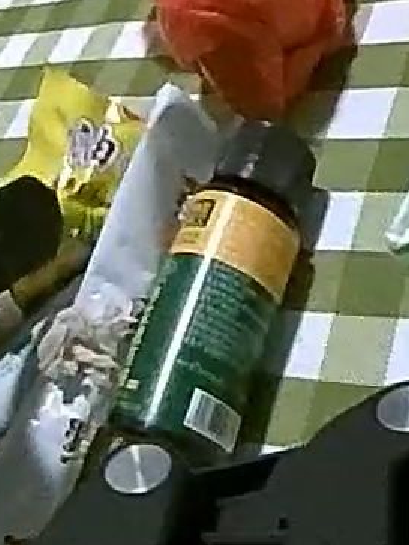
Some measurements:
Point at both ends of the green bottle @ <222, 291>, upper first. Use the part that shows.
<284, 127> and <170, 457>
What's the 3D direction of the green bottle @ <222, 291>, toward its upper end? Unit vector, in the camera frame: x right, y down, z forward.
(0.36, -0.85, 0.38)
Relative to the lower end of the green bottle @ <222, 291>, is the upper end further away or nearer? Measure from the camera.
Further away
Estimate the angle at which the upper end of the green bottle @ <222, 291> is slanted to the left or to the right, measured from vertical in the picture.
19° right
